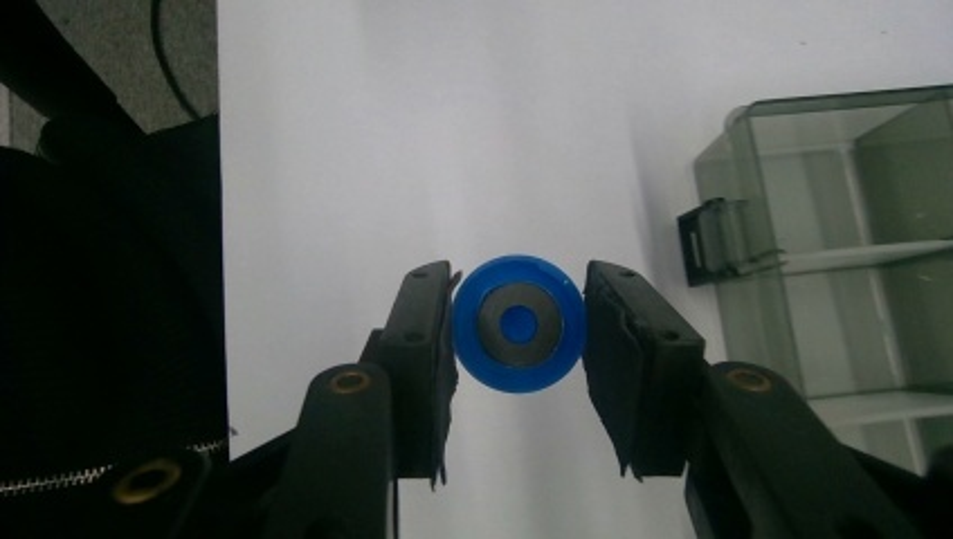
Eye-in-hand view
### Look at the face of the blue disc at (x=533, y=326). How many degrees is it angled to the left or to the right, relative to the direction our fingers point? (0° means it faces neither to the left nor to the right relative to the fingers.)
2° to the right

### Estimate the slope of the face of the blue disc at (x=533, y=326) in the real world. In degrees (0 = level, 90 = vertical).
9°

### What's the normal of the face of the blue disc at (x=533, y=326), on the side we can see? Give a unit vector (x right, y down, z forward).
(0.03, 0.01, -1.00)

